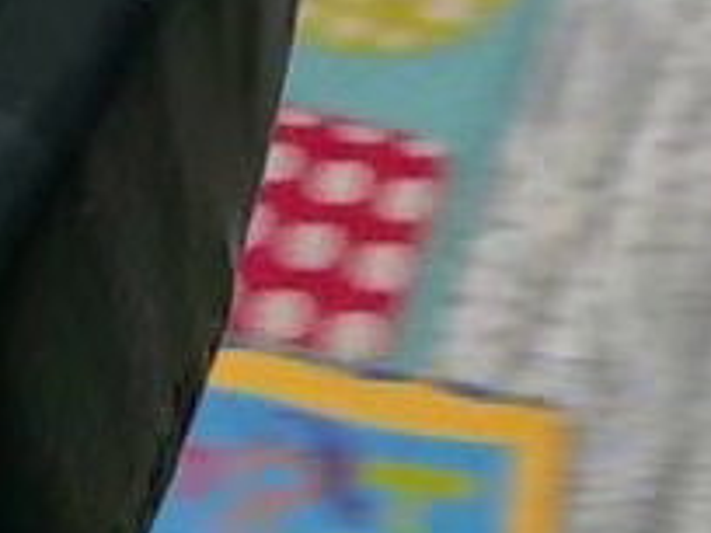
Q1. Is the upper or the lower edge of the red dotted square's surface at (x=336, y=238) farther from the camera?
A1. Upper

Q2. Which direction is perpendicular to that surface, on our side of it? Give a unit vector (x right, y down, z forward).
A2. [0.01, -0.53, -0.85]

